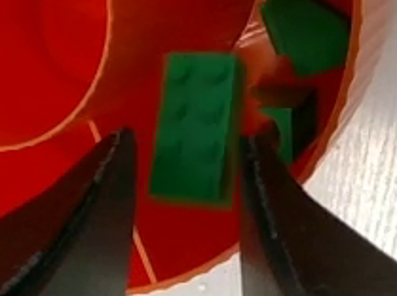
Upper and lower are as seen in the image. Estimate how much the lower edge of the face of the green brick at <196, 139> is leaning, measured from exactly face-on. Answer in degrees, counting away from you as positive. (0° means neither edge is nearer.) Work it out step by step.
Normal (right, down, forward): x=-0.30, y=-0.16, z=-0.94
Result: -10
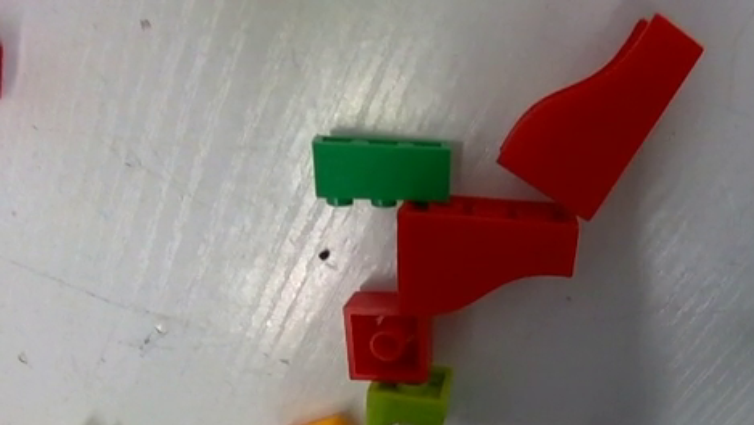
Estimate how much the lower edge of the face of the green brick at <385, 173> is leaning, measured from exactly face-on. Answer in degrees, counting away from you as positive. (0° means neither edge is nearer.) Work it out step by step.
Normal (right, down, forward): x=-0.11, y=0.24, z=-0.96
Result: 11
